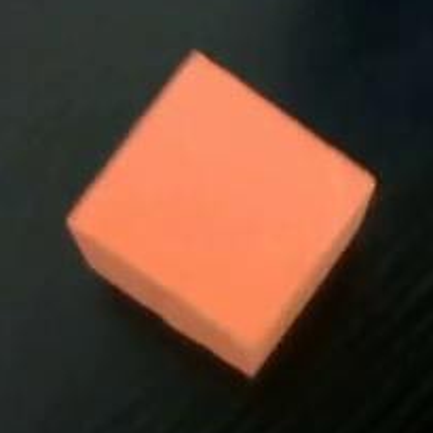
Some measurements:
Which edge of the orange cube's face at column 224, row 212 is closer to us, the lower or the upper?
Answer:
Lower.
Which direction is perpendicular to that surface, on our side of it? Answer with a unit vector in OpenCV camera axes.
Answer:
x=-0.02, y=-0.37, z=-0.93
